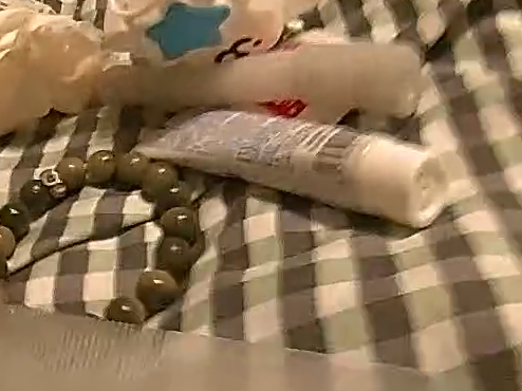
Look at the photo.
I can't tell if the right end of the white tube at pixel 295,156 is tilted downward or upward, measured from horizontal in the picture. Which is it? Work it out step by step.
Ends: right 447,195; left 140,126
Result: Down.
